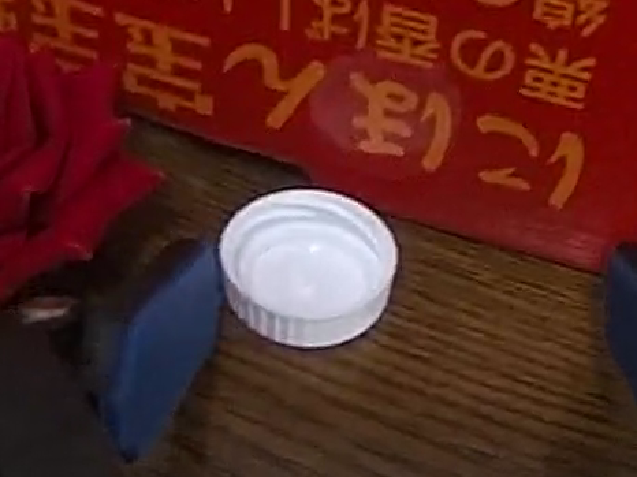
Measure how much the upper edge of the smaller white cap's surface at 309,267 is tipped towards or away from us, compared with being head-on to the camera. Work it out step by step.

Normal (right, down, forward): x=0.00, y=-0.60, z=-0.80
Result: Away by 35°

